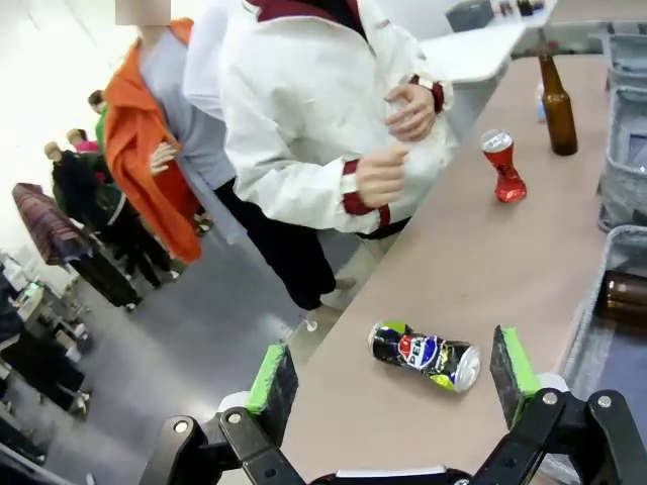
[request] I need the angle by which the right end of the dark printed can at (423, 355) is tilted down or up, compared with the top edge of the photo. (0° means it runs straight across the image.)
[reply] Down by 22°
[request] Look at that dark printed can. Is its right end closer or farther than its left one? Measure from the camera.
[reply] Closer
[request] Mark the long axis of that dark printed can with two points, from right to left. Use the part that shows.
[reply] (477, 376) and (370, 333)
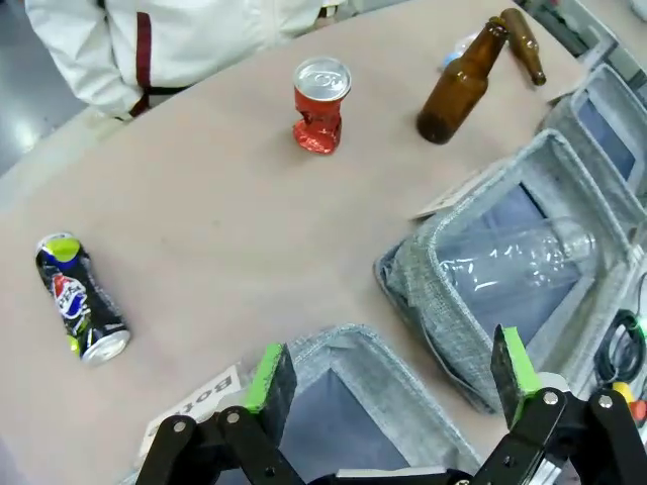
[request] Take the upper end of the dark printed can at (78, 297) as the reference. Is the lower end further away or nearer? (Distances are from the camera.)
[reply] Nearer
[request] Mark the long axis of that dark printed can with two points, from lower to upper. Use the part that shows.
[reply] (110, 358) and (51, 234)
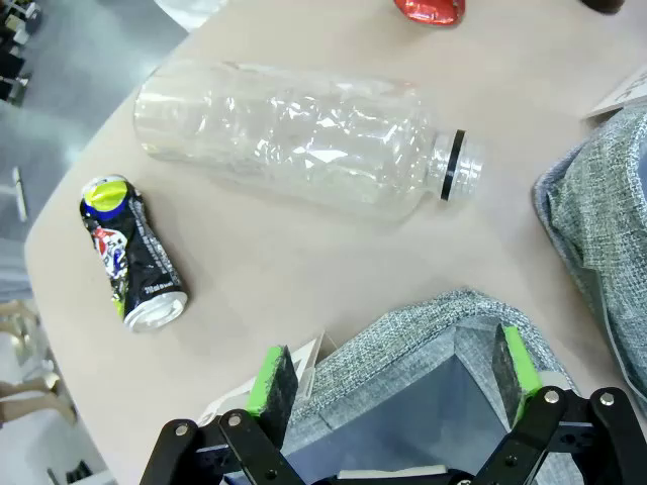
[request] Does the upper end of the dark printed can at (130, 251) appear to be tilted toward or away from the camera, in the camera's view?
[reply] Away from the camera
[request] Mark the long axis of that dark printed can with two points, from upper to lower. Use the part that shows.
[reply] (102, 175) and (164, 324)
